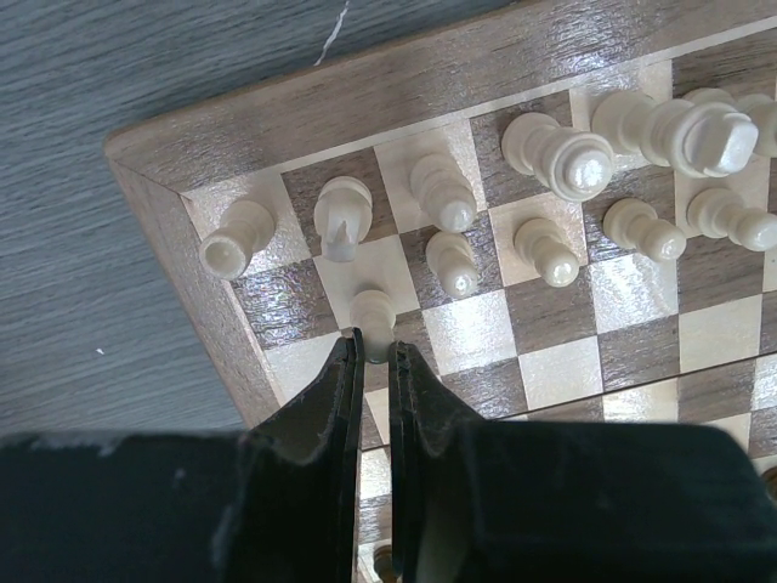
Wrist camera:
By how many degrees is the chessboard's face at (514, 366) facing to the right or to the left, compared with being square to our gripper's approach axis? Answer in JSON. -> {"direction": "right", "degrees": 1}
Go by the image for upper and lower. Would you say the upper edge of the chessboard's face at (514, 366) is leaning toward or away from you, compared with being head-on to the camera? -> toward
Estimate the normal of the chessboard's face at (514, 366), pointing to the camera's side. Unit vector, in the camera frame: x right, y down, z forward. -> (0.02, 0.43, -0.90)
